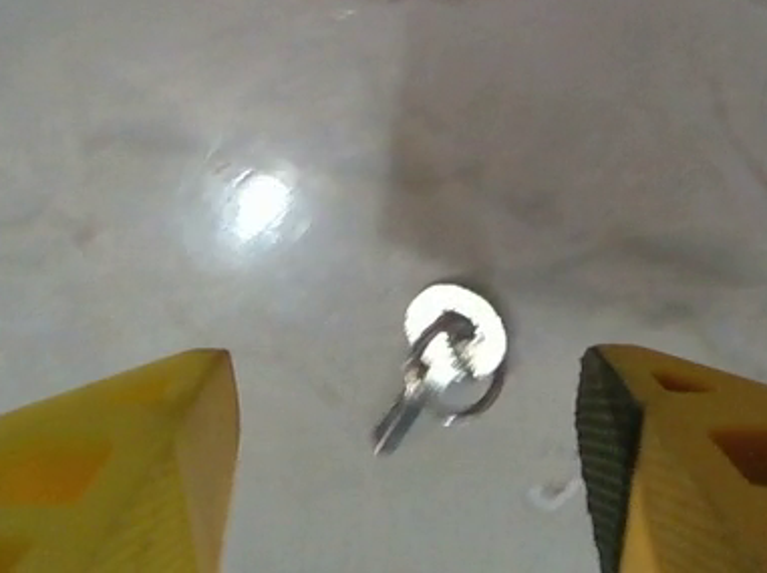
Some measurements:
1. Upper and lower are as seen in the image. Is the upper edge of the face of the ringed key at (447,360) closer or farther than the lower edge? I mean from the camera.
Closer
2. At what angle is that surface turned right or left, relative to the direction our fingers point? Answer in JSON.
{"direction": "left", "degrees": 14}
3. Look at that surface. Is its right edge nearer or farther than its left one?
Nearer
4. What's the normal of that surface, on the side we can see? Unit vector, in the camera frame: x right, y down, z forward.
[-0.26, 0.45, -0.86]
